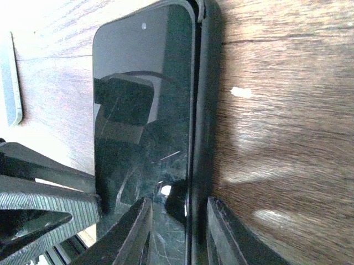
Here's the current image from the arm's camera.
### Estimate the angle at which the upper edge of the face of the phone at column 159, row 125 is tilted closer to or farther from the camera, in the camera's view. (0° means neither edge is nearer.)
closer to the camera by 5 degrees

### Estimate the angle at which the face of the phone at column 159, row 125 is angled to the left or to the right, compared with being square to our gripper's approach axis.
to the left by 41 degrees

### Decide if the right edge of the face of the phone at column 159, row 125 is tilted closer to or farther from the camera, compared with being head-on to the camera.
closer to the camera

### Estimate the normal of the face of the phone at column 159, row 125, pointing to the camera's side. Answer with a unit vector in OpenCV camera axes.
(-0.64, 0.08, -0.76)

